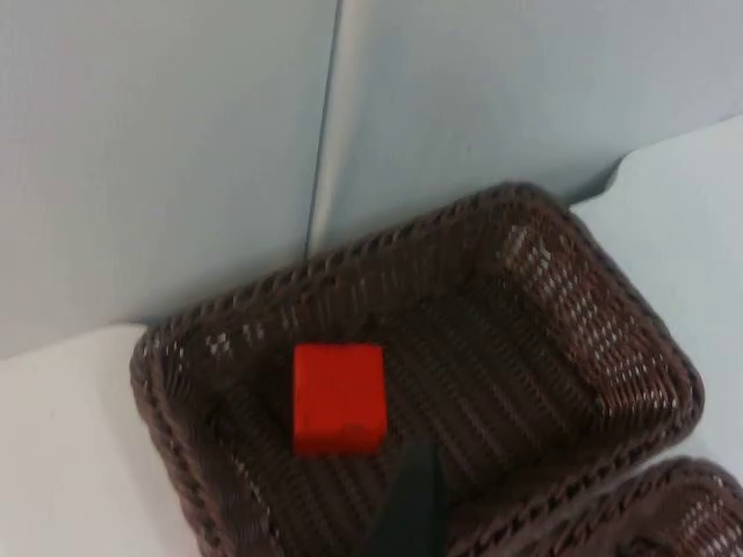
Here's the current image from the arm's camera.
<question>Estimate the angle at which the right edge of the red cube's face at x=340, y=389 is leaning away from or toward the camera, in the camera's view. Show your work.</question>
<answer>Normal (right, down, forward): (0.13, -0.47, -0.87)
Result: away by 5 degrees</answer>
